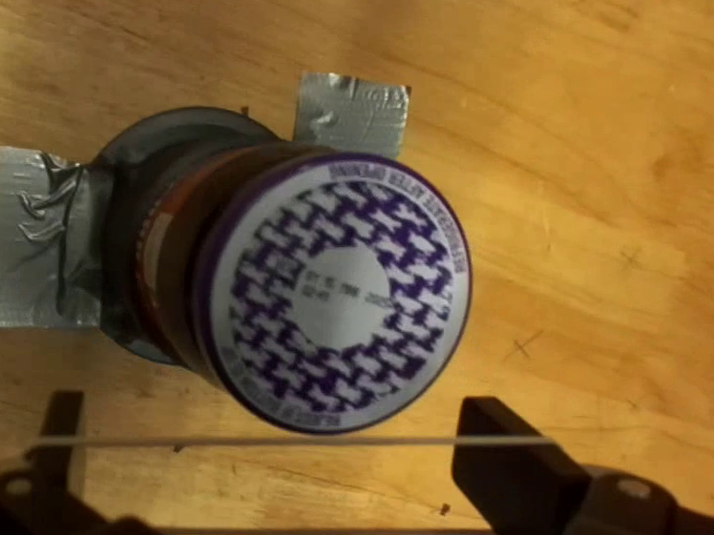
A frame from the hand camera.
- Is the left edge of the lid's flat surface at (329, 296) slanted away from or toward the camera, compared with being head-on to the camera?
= Toward.
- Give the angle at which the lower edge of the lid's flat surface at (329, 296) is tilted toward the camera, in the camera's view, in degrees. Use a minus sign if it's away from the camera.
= -12
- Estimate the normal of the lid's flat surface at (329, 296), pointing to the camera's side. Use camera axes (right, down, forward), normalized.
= x=0.45, y=0.15, z=-0.88
